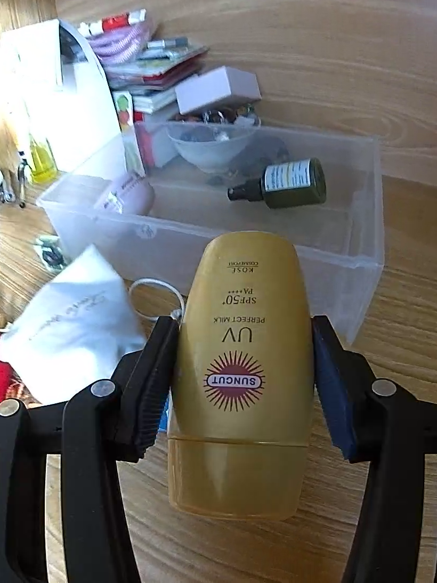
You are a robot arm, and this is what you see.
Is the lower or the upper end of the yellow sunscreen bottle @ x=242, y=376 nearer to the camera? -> Lower
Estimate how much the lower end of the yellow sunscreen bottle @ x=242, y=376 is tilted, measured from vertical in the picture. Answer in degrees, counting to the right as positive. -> -6
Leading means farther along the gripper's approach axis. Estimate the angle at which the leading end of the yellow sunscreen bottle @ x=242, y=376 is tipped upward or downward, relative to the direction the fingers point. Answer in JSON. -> {"direction": "up", "degrees": 40}
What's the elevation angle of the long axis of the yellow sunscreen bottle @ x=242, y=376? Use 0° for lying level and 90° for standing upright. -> 12°
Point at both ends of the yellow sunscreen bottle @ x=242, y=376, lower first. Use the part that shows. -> x=228, y=518 and x=255, y=231
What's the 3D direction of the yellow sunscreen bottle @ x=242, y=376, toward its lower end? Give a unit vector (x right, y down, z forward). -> x=-0.13, y=0.89, z=-0.45
